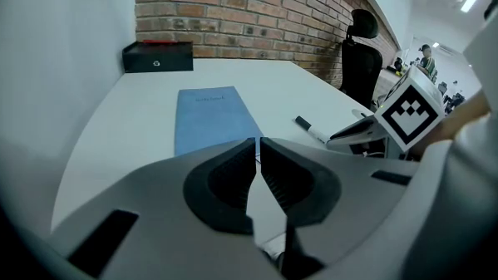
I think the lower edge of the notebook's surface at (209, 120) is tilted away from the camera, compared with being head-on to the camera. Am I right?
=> No.
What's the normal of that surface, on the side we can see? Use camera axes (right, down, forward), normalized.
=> x=0.15, y=-0.56, z=-0.81
